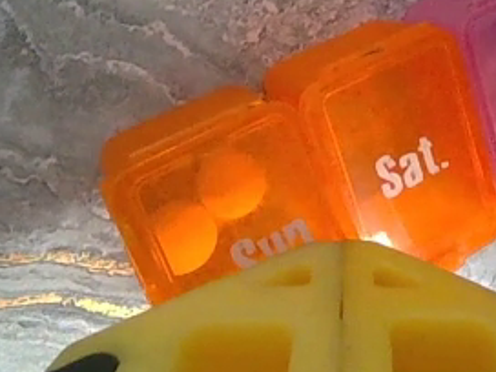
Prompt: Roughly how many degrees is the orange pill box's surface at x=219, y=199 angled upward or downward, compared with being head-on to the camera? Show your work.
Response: Normal (right, down, forward): [0.28, 0.28, -0.92]
Result: 18° down

